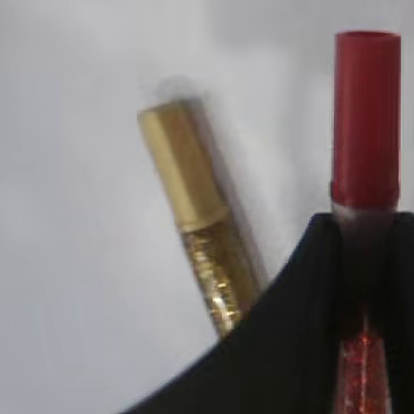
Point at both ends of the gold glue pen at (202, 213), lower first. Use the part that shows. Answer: (245, 325) and (159, 105)
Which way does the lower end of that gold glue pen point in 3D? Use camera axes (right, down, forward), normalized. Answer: (0.36, 0.91, 0.22)
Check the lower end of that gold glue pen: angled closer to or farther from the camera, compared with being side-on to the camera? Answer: farther
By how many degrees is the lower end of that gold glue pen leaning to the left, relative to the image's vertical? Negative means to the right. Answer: -21
